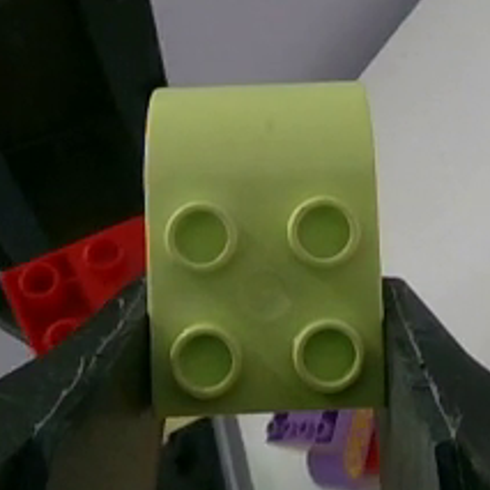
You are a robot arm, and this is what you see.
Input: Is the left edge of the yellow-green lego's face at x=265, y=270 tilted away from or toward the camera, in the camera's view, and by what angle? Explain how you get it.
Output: Normal (right, down, forward): [0.00, -0.09, -1.00]
Result: 1 degree toward the camera
